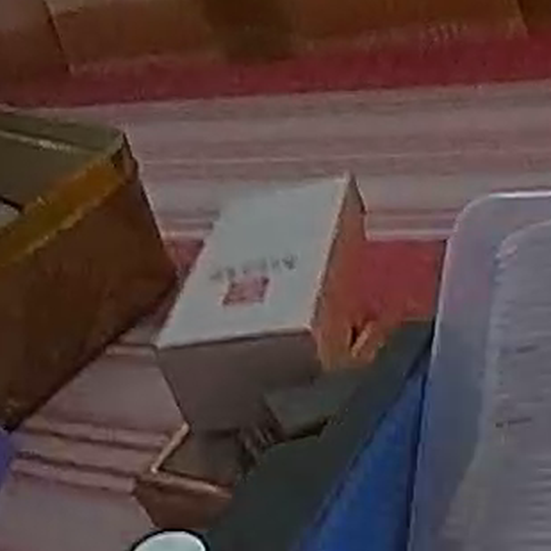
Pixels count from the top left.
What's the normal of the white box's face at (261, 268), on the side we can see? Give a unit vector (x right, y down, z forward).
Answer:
[-0.31, -0.82, -0.47]
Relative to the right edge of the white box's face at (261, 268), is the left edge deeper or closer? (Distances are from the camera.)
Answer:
Deeper
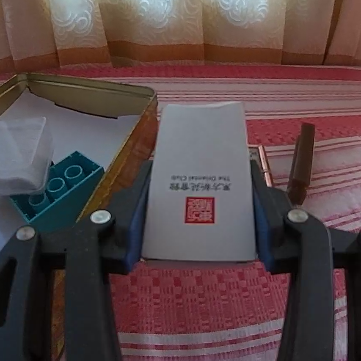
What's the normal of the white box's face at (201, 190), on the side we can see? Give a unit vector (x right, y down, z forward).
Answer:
[-0.09, -0.42, -0.90]
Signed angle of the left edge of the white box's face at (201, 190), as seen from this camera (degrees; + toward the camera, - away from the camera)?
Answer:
-1
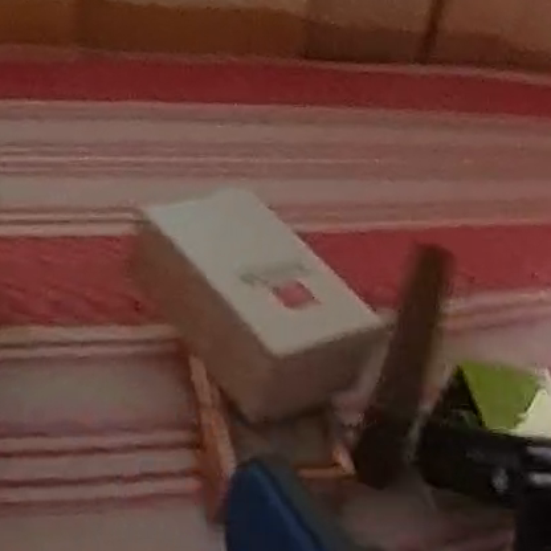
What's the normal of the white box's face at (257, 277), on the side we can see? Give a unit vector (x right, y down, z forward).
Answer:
[0.22, -0.79, -0.57]
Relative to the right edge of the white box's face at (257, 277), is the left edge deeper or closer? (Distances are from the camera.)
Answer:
Closer
